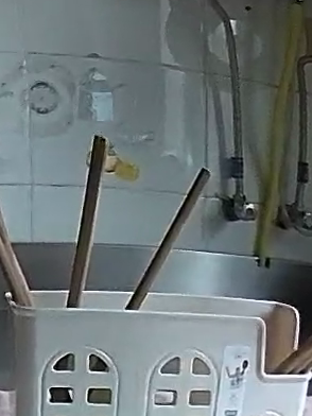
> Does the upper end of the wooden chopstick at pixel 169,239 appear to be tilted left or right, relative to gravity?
Right.
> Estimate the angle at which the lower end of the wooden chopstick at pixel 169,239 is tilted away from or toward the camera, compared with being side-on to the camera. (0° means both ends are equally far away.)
Toward the camera by 7°.
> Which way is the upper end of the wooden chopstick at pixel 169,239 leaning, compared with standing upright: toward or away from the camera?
Away from the camera.
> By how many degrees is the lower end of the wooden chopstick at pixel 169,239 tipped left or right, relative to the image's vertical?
Left by 28°.
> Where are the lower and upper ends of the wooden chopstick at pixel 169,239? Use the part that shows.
130,311 and 206,169
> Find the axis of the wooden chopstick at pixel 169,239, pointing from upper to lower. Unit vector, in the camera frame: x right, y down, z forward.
[-0.47, 0.87, -0.15]
